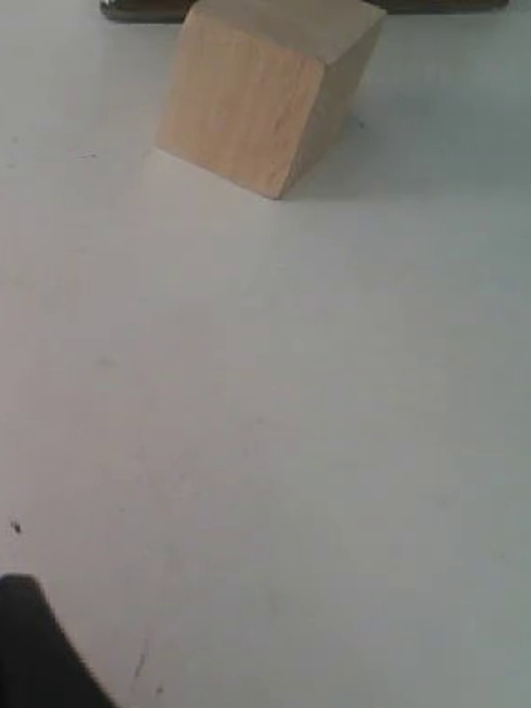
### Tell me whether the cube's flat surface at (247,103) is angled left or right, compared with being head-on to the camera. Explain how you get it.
Normal (right, down, forward): [-0.30, 0.46, -0.84]
Result: left

